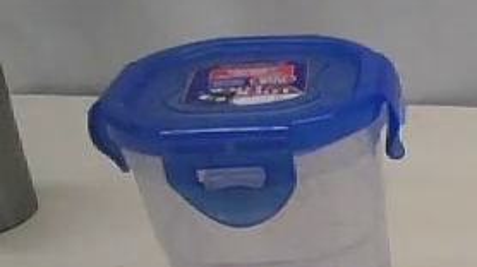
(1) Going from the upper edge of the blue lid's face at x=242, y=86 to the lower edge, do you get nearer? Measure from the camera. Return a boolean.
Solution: True
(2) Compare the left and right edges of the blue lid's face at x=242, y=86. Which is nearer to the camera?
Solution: The right edge
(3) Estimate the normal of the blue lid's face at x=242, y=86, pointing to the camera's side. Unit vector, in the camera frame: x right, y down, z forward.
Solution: (-0.19, -0.90, -0.39)
